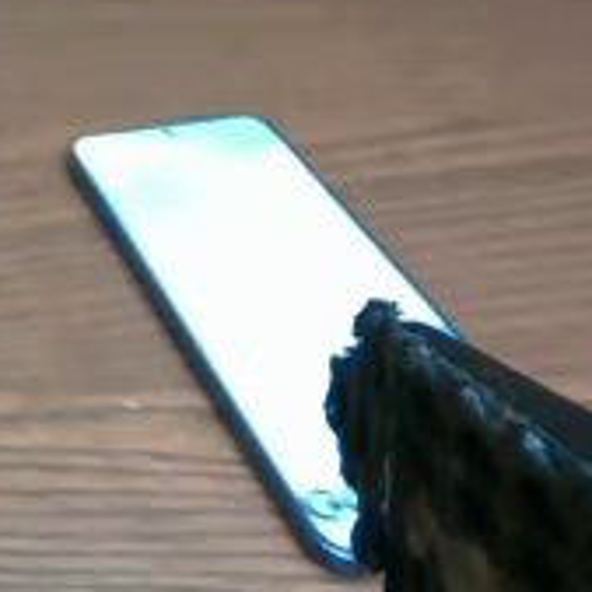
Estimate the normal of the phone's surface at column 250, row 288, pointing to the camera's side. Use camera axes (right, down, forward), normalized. [0.23, -0.68, -0.69]
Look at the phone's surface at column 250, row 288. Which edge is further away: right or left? right
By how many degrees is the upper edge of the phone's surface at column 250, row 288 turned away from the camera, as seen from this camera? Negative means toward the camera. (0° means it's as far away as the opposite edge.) 44
